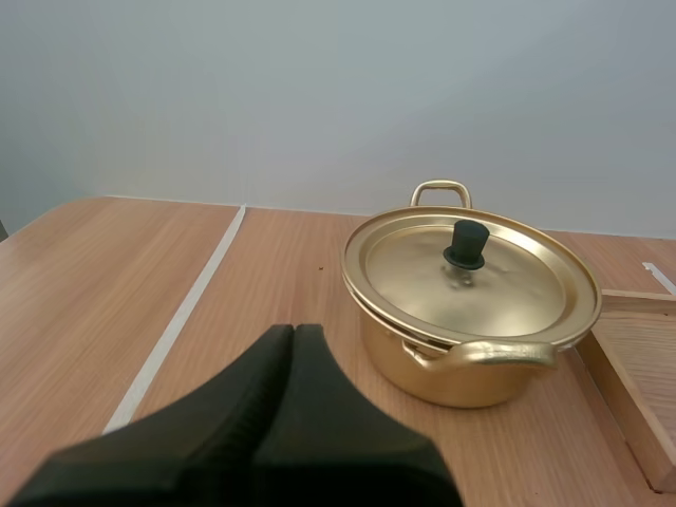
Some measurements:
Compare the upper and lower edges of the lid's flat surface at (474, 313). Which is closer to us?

lower

